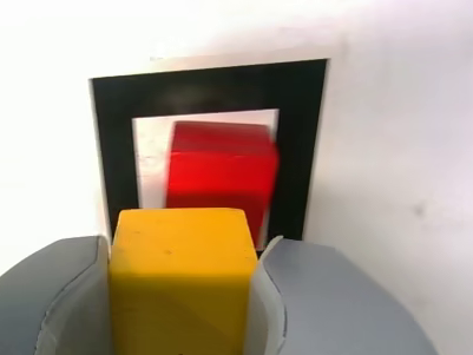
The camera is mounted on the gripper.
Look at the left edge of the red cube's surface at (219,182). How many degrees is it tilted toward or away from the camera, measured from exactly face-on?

Toward by 3 degrees.

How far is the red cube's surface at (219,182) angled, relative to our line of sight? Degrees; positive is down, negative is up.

21

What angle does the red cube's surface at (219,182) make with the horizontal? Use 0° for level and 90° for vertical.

2 degrees.

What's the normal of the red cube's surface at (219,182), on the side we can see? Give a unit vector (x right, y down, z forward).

[0.08, 0.35, -0.93]

